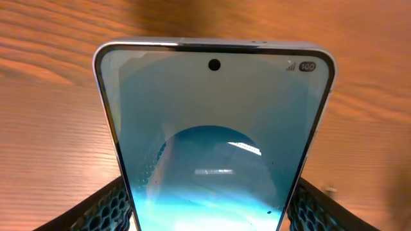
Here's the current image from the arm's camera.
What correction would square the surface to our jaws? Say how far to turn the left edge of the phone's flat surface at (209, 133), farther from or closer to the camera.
turn it 1 degree closer to the camera
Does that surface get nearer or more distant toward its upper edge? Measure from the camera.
nearer
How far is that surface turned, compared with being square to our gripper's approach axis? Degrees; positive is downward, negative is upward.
4
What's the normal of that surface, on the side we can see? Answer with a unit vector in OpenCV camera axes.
[-0.03, 0.50, -0.86]
